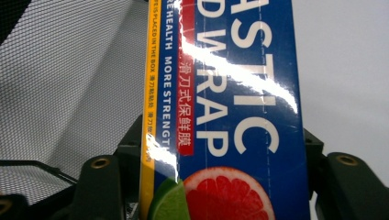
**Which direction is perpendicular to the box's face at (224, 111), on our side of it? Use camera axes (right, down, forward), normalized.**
x=-0.15, y=-0.17, z=-0.97

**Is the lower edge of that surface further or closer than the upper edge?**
Closer

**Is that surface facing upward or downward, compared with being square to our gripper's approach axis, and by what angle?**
28 deg upward

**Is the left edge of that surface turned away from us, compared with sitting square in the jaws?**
Yes

